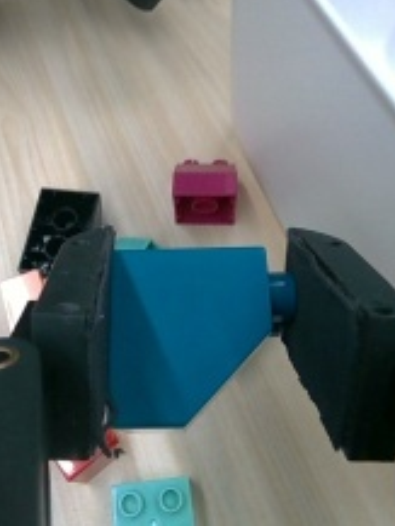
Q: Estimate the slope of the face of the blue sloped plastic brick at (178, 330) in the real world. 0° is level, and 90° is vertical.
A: 17 deg
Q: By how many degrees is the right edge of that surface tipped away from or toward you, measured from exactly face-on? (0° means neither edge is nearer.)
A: 1 deg away
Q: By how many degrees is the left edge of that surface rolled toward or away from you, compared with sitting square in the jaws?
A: 2 deg away
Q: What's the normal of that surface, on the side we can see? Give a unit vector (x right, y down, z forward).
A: (0.06, -0.12, -0.99)
